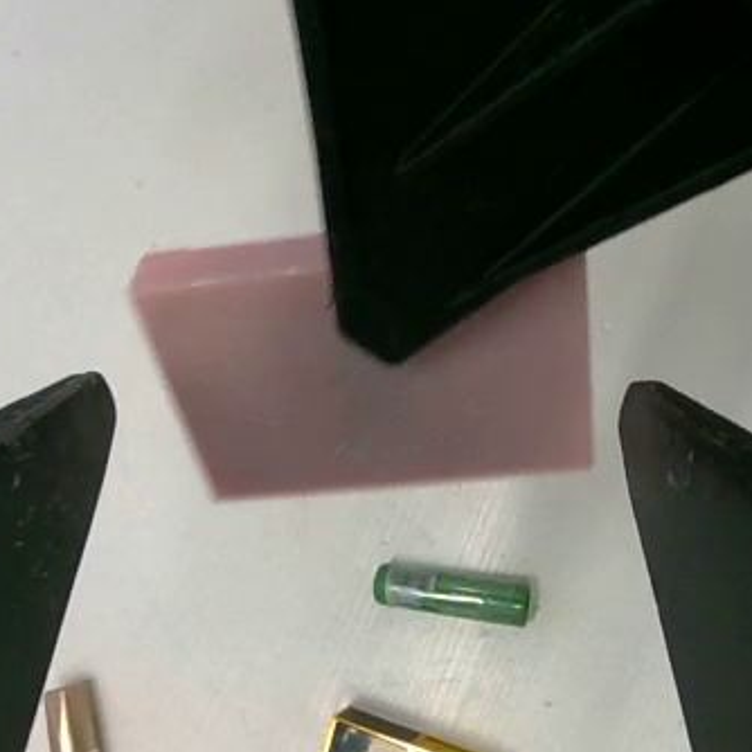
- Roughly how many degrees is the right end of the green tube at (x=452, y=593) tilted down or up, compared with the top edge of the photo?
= 8 degrees down
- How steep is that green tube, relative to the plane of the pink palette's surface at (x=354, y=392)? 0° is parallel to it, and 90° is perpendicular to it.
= 8 degrees
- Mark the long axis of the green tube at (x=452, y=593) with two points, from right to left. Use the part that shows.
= (x=531, y=604) and (x=374, y=582)
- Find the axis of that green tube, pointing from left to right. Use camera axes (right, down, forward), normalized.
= [0.97, 0.09, -0.23]
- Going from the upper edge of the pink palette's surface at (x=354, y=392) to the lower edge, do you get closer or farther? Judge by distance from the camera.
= farther
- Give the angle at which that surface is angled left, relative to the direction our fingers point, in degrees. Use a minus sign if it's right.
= 4
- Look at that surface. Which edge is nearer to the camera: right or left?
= right
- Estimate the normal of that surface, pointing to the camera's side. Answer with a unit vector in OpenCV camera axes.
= [-0.10, 0.66, -0.74]
